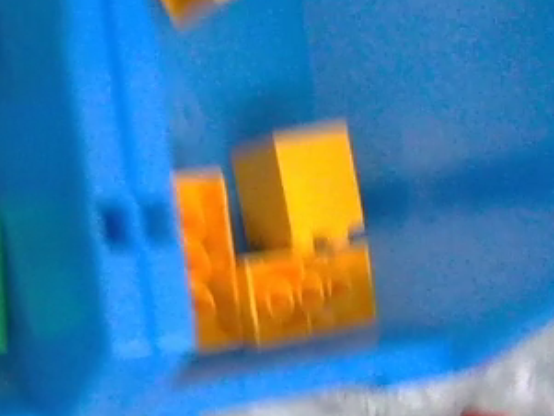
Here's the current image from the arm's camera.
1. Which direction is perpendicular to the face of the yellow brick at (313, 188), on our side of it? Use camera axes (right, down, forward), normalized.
(0.50, -0.10, -0.86)
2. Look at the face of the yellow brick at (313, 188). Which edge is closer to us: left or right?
left
